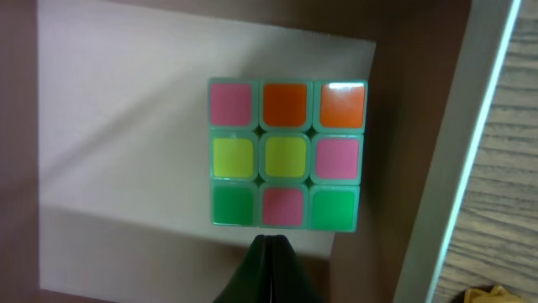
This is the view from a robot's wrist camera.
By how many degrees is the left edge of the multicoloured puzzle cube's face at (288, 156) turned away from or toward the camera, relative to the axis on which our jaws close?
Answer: Away from the camera by 3°.
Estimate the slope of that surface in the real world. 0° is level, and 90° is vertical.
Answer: 0°.
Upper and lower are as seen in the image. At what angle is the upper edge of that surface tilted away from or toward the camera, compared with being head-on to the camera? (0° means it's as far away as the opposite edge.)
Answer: Toward the camera by 12°.
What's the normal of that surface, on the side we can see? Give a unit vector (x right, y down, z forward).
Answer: x=-0.06, y=0.18, z=-0.98
